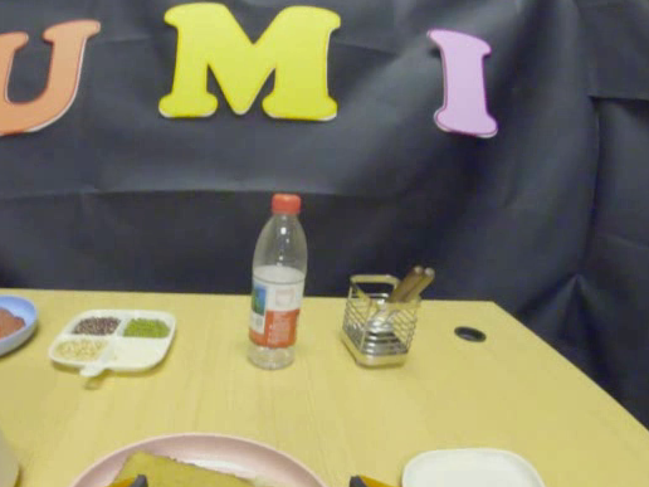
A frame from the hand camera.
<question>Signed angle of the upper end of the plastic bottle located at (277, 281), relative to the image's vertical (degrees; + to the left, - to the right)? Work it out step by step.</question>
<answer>Ends: upper (285, 193); lower (269, 368)
Result: -5</answer>
